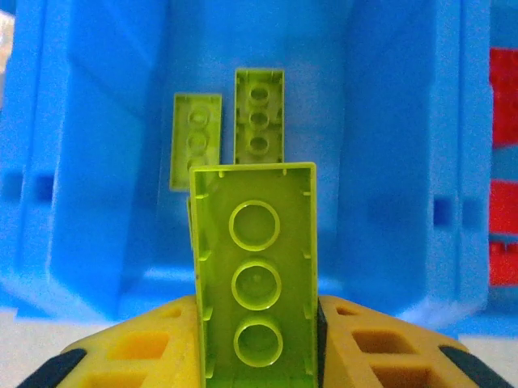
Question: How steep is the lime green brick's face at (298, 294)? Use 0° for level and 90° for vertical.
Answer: 5°

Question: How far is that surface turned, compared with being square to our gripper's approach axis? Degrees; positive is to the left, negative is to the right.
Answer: 0

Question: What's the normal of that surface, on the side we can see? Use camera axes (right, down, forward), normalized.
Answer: [-0.01, 0.03, -1.00]

